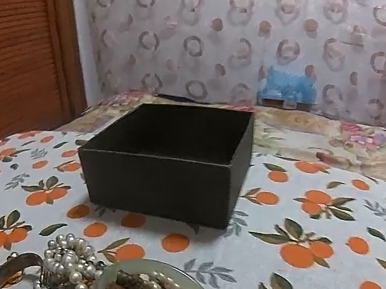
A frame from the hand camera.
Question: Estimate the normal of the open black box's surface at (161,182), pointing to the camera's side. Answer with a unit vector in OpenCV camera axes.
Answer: [-0.31, 0.42, -0.86]

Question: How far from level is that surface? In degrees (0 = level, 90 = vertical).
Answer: 89°

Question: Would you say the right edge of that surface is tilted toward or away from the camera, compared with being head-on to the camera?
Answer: toward

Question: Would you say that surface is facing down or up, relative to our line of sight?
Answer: down

